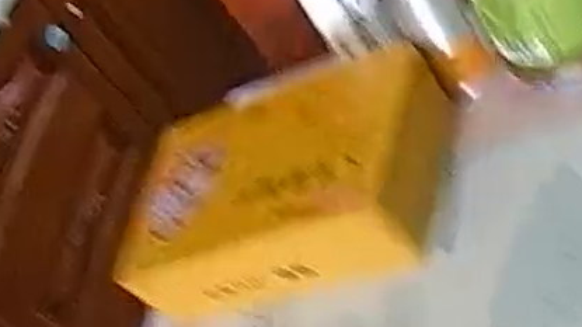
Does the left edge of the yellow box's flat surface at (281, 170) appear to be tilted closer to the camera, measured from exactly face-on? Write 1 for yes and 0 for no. 0
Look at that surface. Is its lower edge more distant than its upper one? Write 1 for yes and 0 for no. 0
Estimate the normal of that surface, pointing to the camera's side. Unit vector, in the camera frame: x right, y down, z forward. x=-0.58, y=-0.59, z=-0.57
